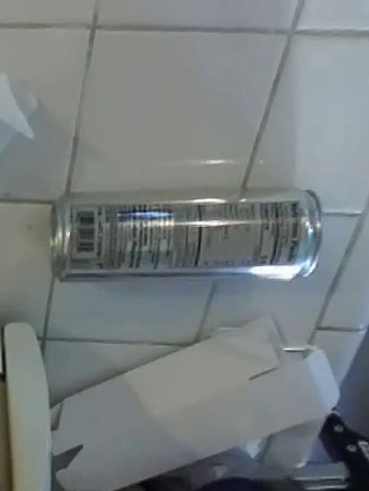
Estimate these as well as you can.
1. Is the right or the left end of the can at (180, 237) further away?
Right
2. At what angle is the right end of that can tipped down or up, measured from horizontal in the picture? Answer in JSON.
{"direction": "up", "degrees": 2}
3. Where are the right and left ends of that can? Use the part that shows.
(321, 232) and (52, 242)
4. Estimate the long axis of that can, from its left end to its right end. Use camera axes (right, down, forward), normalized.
(0.94, 0.00, 0.34)
